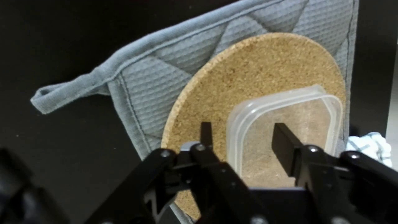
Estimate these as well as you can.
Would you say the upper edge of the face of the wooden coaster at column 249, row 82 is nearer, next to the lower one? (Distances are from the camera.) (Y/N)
Y
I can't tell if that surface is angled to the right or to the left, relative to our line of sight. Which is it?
Right
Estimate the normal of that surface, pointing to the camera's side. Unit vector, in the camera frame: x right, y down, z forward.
(0.36, 0.37, -0.85)
